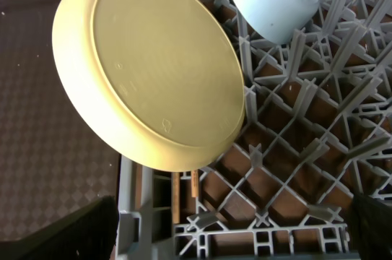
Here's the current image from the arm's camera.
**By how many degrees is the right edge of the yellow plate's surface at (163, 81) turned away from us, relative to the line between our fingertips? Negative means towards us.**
48

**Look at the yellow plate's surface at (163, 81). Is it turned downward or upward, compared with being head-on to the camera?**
Upward

